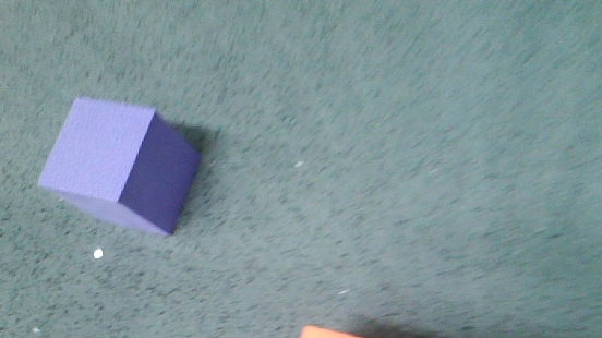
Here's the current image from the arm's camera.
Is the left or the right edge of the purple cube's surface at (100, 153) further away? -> The left edge.
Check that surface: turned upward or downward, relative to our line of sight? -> Upward.
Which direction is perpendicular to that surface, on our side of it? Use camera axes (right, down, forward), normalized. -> x=-0.31, y=-0.41, z=-0.86
